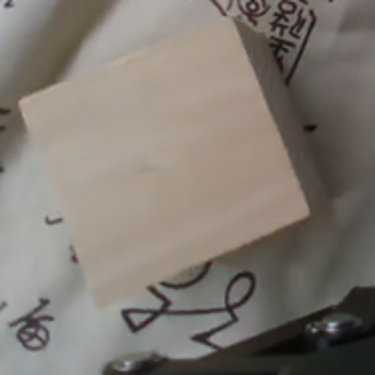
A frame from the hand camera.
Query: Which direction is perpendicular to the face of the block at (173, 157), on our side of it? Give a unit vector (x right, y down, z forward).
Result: [-0.27, 0.04, -0.96]
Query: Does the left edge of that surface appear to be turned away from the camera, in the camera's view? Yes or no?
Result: Yes.
